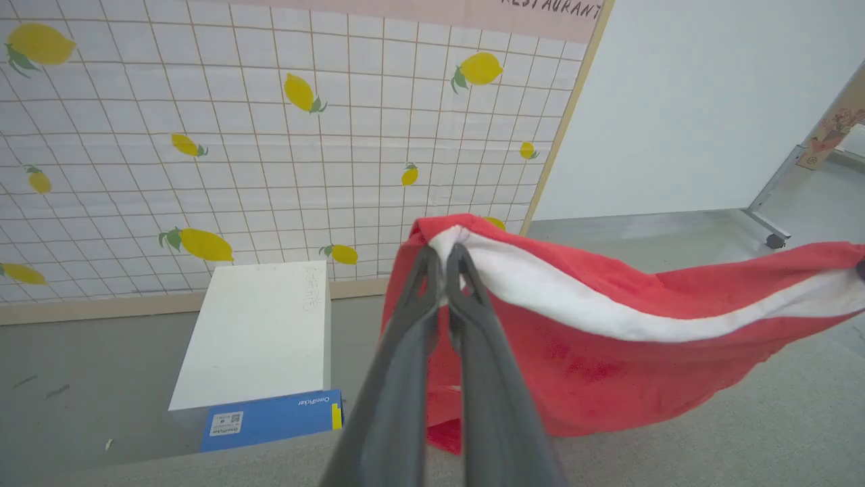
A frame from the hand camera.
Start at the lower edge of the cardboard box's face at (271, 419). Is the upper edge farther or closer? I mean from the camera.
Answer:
farther
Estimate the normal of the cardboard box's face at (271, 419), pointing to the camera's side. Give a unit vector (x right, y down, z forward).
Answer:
[0.06, -0.78, -0.62]
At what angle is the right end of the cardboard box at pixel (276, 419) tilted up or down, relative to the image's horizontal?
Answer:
11 deg up
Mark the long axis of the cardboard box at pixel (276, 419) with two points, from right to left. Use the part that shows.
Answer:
(341, 406) and (201, 432)
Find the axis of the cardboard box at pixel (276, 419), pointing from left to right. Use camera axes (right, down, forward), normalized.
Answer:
[0.97, -0.11, 0.23]
